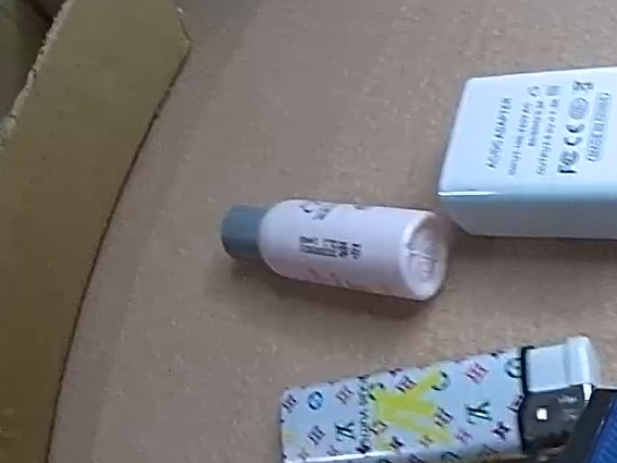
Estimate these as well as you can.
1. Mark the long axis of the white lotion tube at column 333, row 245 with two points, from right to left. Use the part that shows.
column 447, row 259 and column 221, row 230
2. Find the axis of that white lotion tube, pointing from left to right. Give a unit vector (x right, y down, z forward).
(0.71, 0.08, -0.70)
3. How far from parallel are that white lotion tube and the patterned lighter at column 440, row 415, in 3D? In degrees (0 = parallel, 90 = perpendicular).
20 degrees
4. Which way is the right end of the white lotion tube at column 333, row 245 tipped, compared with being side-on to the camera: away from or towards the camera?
Towards
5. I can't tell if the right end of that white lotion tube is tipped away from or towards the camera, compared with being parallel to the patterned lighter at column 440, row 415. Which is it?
Towards
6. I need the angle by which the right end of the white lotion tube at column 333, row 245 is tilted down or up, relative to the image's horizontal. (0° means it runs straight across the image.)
7 degrees down
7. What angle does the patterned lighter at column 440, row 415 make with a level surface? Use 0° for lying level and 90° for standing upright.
1 degree
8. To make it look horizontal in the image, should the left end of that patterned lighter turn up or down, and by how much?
Turn it 10 degrees up
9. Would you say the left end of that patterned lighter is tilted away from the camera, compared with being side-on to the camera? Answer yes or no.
Yes
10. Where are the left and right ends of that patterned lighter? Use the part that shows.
column 278, row 441 and column 604, row 383
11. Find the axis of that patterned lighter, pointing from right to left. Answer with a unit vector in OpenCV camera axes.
(-0.80, 0.23, 0.56)
